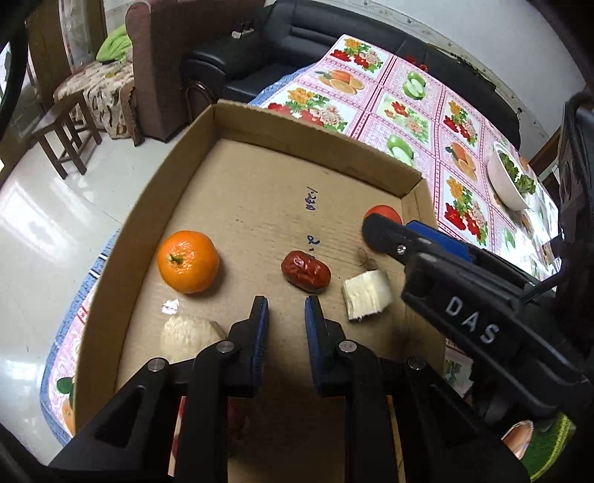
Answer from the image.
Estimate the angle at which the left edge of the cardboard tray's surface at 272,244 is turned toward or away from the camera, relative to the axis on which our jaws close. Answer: toward by 11°
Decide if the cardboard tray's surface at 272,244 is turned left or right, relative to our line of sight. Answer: right
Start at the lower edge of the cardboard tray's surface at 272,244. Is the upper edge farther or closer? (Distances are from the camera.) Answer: farther
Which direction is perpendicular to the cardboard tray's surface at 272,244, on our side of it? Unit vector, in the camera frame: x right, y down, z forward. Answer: [0.24, -0.42, -0.87]
